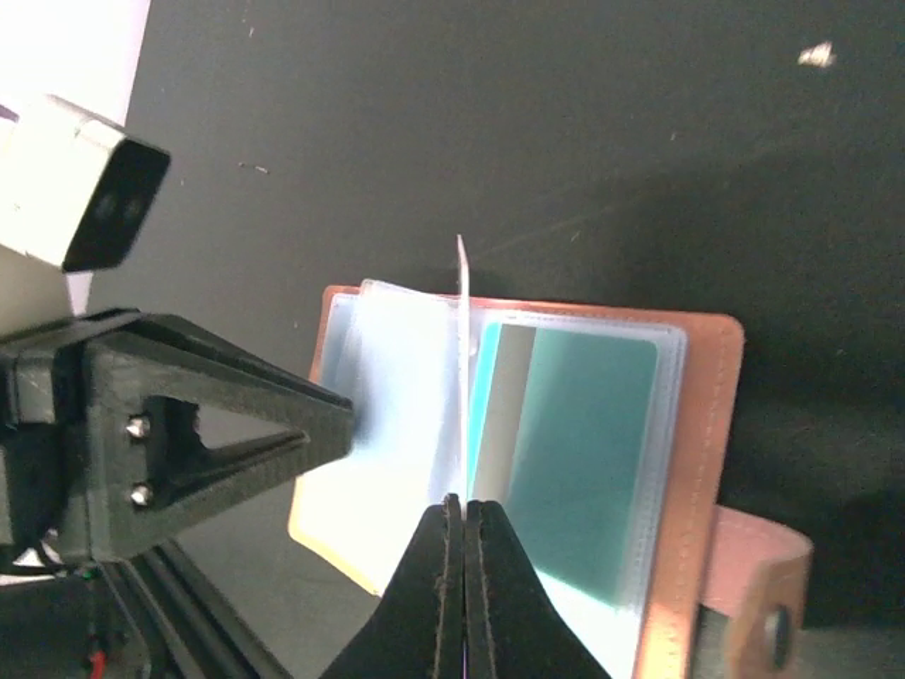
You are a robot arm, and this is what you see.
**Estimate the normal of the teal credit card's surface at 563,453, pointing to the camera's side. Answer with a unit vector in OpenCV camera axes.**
x=-0.69, y=-0.16, z=-0.70

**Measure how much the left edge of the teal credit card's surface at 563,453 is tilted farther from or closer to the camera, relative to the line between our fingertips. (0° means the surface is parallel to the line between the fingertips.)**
Farther from the camera by 43 degrees.

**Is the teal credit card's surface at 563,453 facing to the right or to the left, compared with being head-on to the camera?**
To the left.

